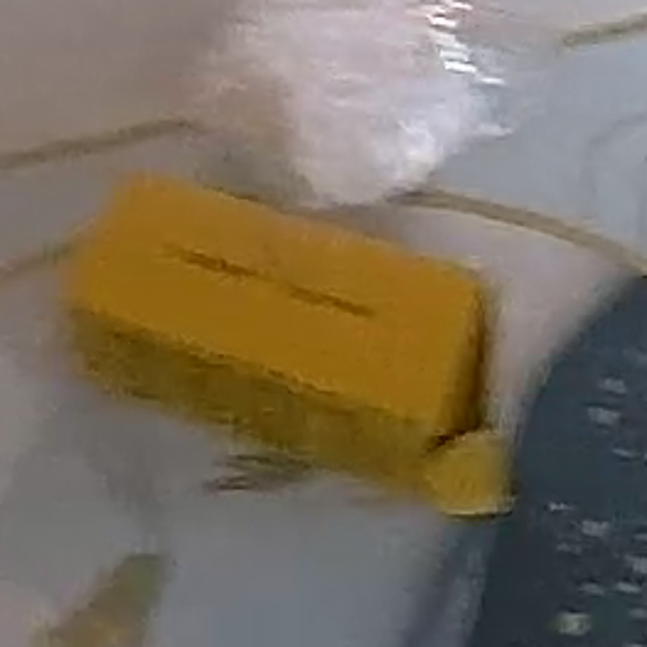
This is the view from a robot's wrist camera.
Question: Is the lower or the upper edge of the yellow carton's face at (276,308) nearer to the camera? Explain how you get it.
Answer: Normal (right, down, forward): x=-0.13, y=-0.44, z=-0.89
Result: the lower edge

